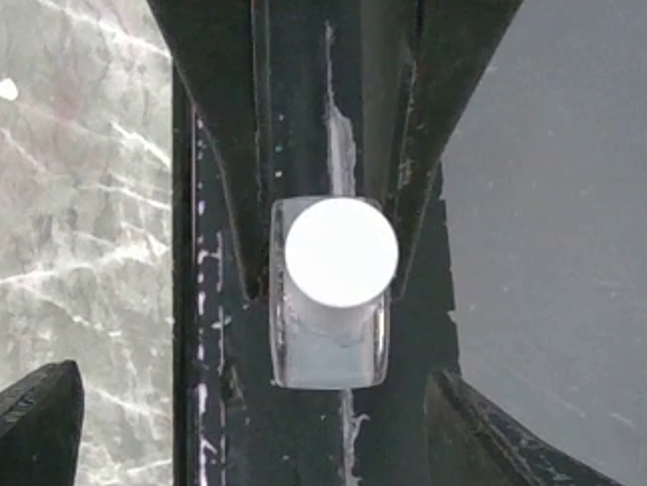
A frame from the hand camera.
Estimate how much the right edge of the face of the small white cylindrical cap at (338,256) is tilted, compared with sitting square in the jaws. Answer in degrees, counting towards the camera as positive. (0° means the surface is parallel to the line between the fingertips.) -2
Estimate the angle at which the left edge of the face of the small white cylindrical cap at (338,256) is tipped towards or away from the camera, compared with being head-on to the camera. towards by 6 deg
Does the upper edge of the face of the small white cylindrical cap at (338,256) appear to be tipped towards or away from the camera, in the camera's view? away
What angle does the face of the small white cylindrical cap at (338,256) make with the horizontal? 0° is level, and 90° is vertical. 10 deg
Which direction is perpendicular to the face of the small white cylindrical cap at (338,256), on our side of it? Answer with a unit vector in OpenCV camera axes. x=0.08, y=-0.23, z=-0.97
